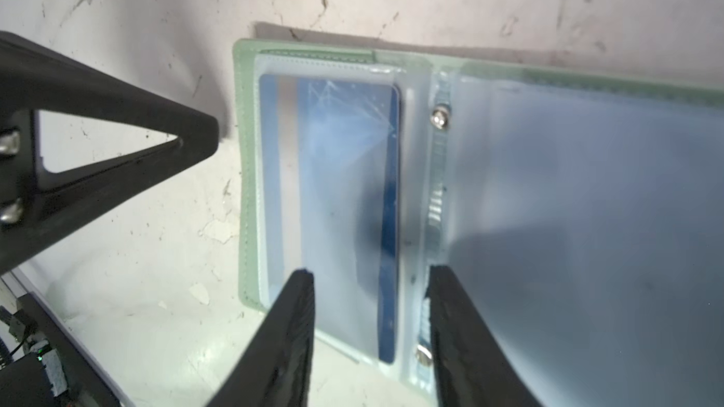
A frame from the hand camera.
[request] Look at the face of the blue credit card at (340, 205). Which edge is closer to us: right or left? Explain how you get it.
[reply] Normal (right, down, forward): (-0.54, 0.37, -0.76)
Result: the right edge
